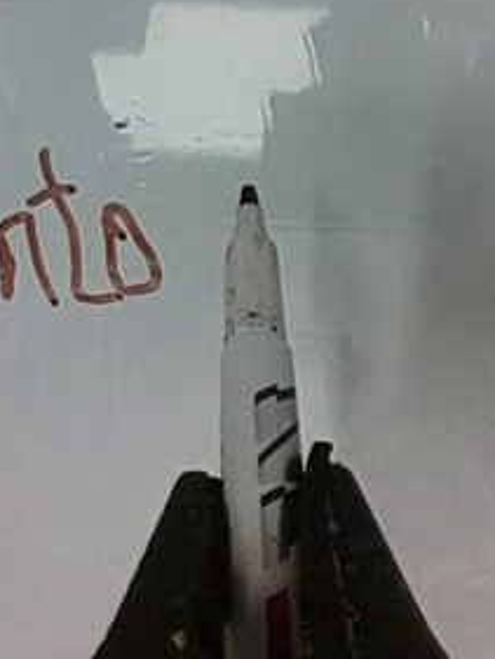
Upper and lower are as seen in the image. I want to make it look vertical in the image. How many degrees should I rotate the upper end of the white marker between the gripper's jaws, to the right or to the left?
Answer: Turn it 2° right
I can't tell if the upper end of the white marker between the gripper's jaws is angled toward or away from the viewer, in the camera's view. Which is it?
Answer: Away
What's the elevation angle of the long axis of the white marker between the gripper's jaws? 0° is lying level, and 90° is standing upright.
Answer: 15°
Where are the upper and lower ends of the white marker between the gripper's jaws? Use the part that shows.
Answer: (x=253, y=186) and (x=267, y=658)
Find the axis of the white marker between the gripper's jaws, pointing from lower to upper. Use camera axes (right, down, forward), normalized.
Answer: [-0.01, -0.70, 0.72]
